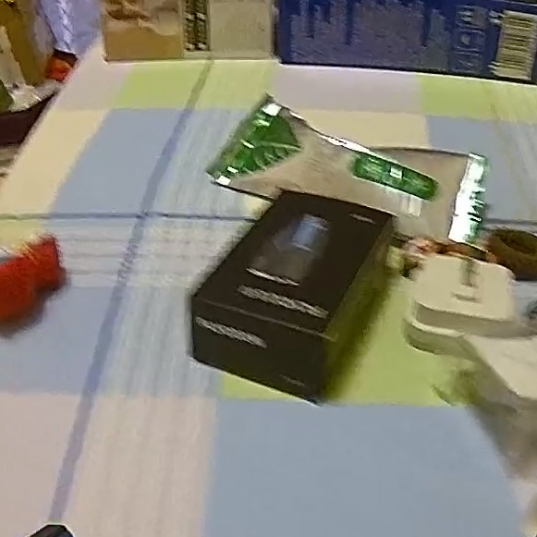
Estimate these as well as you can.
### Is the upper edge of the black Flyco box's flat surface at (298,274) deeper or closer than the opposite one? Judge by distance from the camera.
Deeper

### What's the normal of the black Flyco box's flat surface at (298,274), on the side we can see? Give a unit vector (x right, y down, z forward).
(0.02, -0.80, -0.60)

